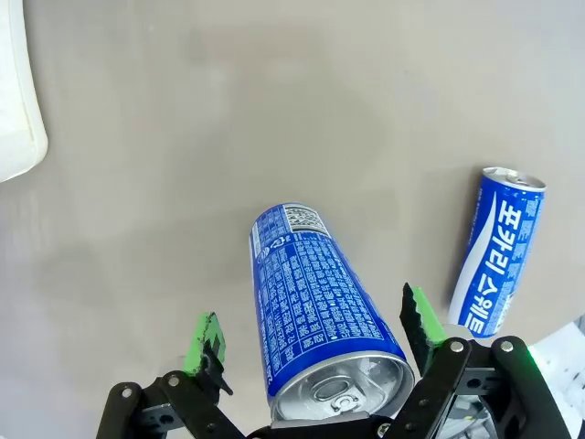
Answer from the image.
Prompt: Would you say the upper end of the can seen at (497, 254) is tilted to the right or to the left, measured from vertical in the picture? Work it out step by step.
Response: Ends: upper (516, 170); lower (470, 335)
Result: Right.

